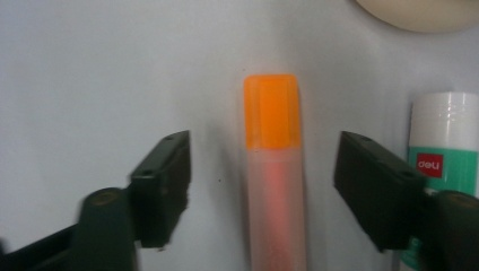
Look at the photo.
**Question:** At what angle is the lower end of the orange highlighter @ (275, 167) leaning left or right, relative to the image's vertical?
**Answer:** 4° right

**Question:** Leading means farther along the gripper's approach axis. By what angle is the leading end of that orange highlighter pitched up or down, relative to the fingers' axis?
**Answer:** 71° up

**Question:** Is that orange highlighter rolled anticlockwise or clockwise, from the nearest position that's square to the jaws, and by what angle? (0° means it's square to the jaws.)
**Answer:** 4° anticlockwise

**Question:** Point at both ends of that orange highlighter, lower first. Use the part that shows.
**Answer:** (282, 270) and (269, 74)

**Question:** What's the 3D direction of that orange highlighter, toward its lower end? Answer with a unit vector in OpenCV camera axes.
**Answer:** (0.06, 1.00, -0.02)

